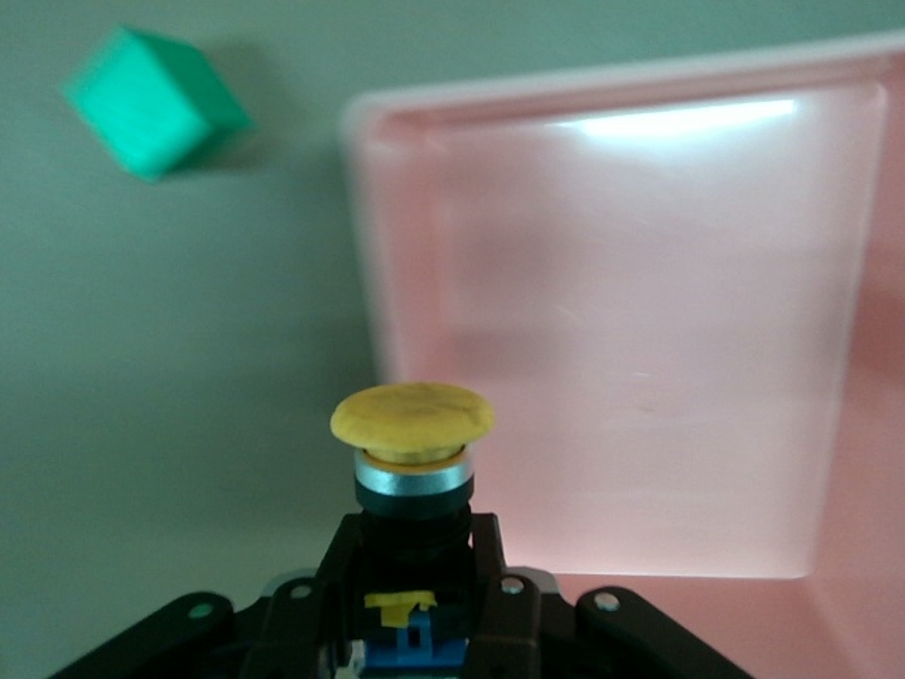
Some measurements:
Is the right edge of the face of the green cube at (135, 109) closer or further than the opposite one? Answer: Closer
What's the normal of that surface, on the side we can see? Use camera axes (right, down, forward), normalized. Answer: (-0.12, 0.39, -0.91)
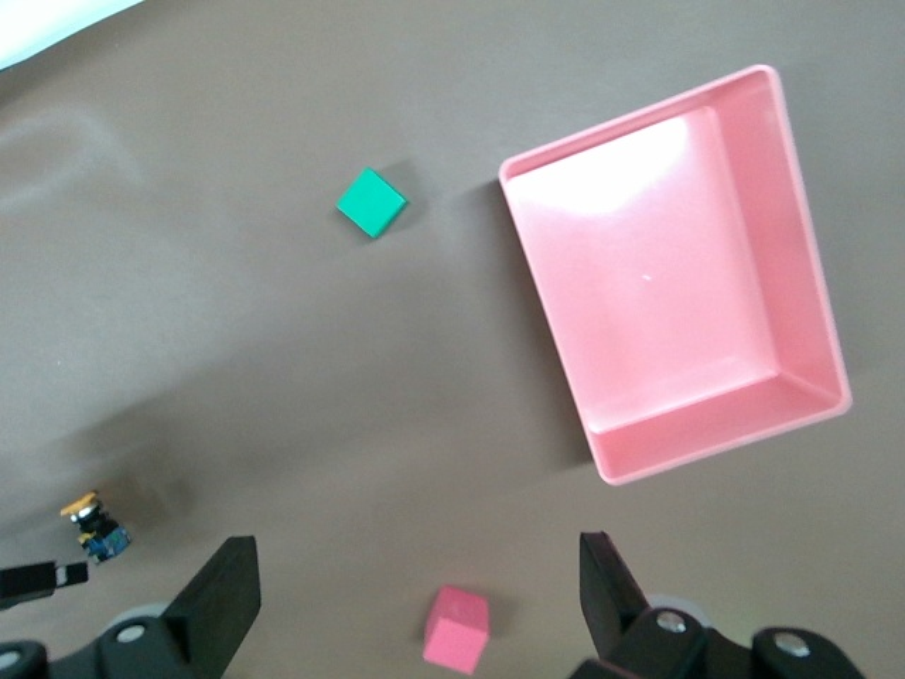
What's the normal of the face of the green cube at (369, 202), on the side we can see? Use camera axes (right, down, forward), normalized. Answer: (-0.01, 0.26, -0.97)
